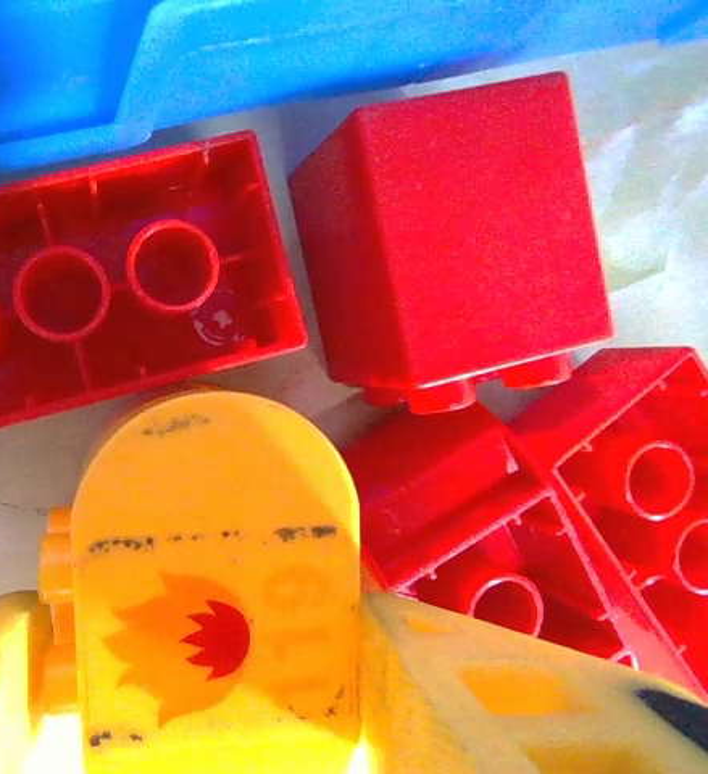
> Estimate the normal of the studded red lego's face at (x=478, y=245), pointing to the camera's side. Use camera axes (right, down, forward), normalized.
(0.39, 0.04, -0.92)
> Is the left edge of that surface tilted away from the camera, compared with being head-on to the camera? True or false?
false
